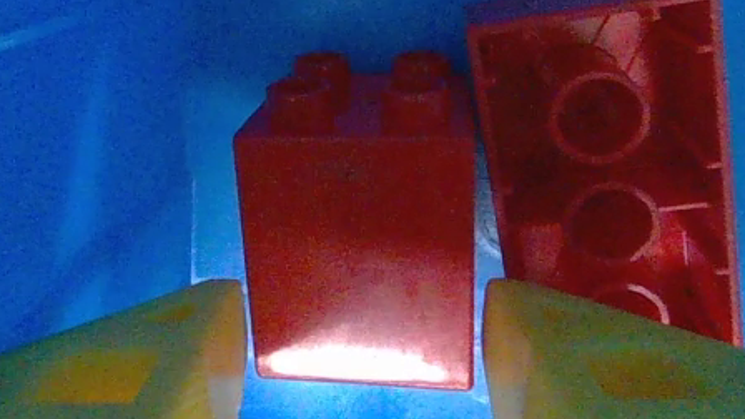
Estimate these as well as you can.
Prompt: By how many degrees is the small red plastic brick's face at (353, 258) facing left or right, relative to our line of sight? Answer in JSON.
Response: {"direction": "left", "degrees": 7}

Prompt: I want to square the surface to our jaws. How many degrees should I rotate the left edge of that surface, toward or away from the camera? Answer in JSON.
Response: {"turn": "toward", "degrees": 5}

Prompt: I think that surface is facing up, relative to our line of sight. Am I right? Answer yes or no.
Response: no

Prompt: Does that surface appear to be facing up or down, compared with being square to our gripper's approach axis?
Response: up

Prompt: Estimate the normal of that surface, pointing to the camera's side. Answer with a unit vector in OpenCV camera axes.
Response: x=-0.08, y=0.43, z=-0.90

